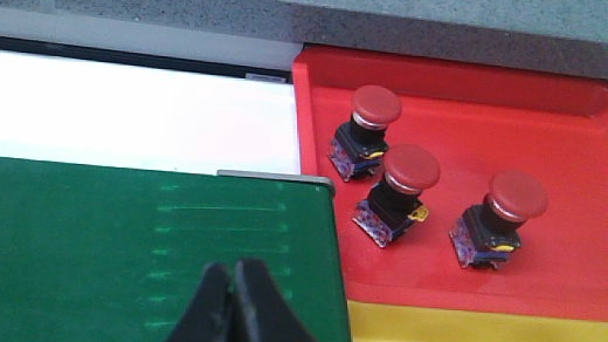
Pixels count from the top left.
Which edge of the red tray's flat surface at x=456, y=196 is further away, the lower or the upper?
Upper.
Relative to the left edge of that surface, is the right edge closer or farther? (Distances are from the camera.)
Farther.
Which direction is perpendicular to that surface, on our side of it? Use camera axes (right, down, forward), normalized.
x=0.22, y=-0.63, z=-0.75
